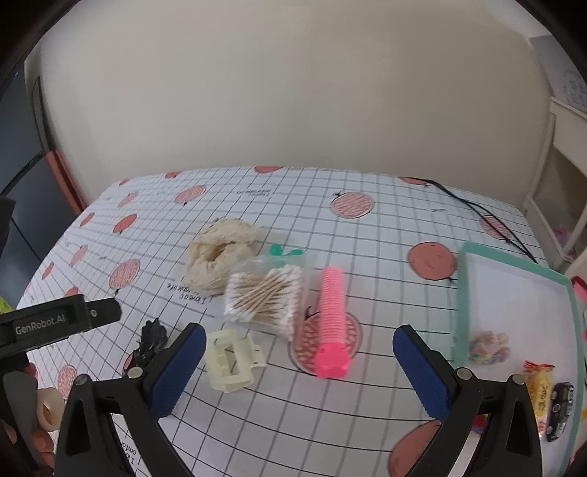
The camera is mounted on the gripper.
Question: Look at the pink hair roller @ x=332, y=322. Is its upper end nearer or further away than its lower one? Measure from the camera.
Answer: Further away

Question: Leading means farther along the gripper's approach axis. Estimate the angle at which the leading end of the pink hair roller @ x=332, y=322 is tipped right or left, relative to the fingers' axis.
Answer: 6 deg right

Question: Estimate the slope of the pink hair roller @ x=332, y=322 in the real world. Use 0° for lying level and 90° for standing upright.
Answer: 4 deg

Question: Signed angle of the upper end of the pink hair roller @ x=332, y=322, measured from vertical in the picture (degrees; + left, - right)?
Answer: 0

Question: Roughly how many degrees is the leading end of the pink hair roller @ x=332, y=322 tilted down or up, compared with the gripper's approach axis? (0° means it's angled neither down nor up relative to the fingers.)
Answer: 30 deg up

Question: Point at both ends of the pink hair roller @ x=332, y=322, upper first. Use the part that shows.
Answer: x=332, y=266 and x=331, y=377

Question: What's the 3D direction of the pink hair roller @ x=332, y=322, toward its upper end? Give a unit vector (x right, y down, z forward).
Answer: x=0.10, y=-0.64, z=0.76

